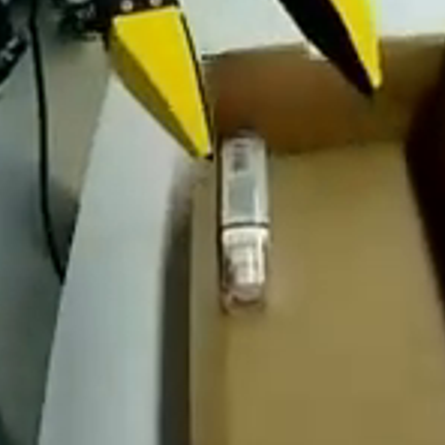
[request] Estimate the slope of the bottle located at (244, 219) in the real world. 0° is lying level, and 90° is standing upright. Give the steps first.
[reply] Ends: upper (244, 133); lower (244, 305)
Axis, lower to upper (right, down, forward): [0.02, -0.82, 0.57]
Up: [-0.14, -0.63, -0.76]
Result: 5 deg
